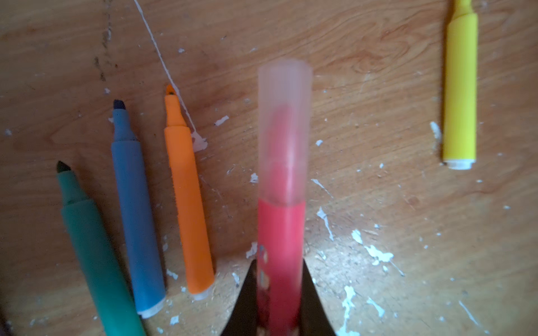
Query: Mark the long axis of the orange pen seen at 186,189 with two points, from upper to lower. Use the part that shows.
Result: 170,84 and 203,298
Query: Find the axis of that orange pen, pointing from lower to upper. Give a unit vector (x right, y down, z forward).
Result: x=-0.18, y=-0.98, z=0.01
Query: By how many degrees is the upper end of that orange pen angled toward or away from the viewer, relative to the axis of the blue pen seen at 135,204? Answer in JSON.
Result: {"direction": "away", "degrees": 1}
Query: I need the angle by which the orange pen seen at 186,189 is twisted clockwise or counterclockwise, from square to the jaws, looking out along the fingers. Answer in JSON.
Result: {"direction": "CCW", "degrees": 12}
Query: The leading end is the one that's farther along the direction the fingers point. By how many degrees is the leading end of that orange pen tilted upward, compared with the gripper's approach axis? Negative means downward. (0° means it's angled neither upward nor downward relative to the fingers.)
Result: 61
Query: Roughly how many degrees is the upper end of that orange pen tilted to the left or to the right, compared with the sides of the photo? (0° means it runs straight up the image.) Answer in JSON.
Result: {"direction": "left", "degrees": 9}
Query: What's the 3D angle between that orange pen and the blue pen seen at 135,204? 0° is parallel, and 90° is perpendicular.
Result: 1°
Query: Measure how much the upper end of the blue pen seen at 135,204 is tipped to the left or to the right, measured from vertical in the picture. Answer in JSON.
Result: {"direction": "left", "degrees": 9}
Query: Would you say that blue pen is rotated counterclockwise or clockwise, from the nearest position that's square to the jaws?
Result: CCW
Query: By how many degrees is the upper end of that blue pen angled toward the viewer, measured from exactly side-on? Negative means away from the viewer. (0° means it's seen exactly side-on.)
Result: 3
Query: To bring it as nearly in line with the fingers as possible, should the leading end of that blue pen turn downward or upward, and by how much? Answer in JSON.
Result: {"turn": "down", "degrees": 62}
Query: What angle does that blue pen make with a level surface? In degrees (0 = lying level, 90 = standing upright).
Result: 0°
